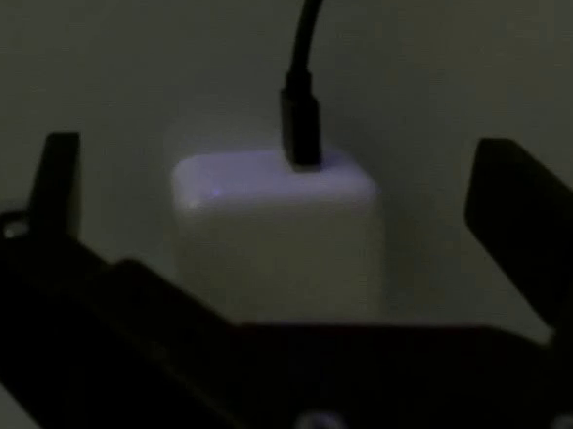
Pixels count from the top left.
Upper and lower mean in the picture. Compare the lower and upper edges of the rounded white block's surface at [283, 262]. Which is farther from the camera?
lower
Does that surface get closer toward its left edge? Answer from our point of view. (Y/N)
Y
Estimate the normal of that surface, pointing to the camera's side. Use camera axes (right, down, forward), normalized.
x=0.14, y=0.30, z=-0.94
